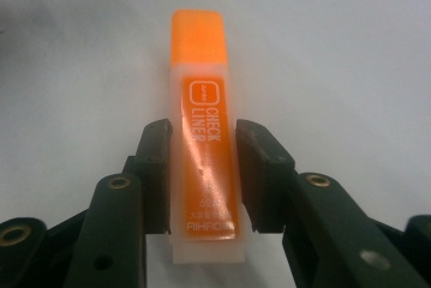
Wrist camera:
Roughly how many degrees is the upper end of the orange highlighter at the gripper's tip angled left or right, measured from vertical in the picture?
Left by 4 deg
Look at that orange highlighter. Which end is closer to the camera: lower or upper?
Lower
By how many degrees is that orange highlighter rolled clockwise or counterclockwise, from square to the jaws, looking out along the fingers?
Counterclockwise by 3 deg
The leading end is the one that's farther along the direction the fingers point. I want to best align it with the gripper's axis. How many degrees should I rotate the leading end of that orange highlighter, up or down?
Turn it down by 50 deg
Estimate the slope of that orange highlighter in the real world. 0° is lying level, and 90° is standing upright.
8 deg
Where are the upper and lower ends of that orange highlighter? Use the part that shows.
(192, 9) and (208, 263)
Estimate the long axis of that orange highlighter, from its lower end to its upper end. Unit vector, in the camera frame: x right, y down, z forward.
(-0.08, -0.93, 0.37)
